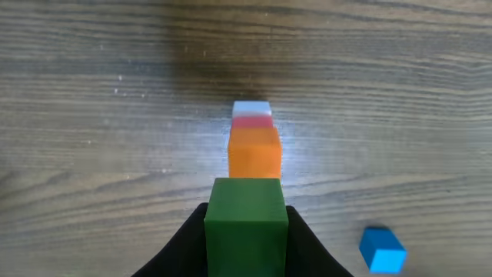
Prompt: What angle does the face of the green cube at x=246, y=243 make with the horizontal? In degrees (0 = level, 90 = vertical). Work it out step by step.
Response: Normal (right, down, forward): [-0.02, 0.25, -0.97]
Up: [-0.01, 0.37, -0.93]
Result: 7 degrees

